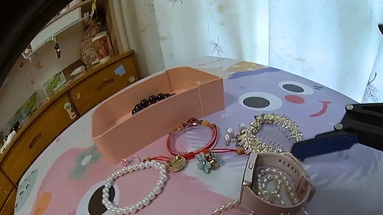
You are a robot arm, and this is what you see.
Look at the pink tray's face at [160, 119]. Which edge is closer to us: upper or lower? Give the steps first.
Normal (right, down, forward): x=0.44, y=0.34, z=-0.83
Result: The upper edge.
